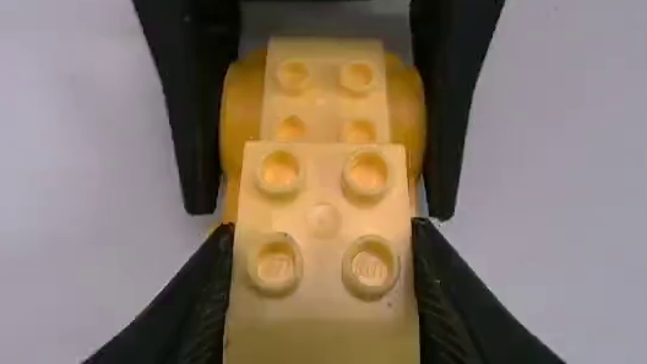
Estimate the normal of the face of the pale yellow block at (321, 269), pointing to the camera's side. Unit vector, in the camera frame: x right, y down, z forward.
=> [-0.02, -0.26, -0.97]
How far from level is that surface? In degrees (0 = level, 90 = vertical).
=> 6°
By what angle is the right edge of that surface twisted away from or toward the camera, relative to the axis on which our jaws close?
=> 1° toward
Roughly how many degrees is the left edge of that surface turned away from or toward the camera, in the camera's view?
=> 1° away
